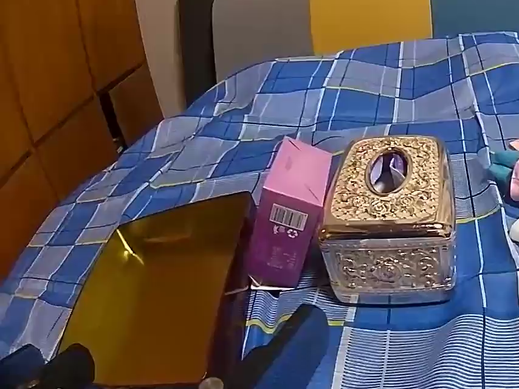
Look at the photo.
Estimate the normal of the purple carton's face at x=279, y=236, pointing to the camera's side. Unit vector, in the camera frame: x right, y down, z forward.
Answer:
[-0.27, 0.55, -0.79]
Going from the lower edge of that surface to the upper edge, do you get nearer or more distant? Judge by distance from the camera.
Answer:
nearer
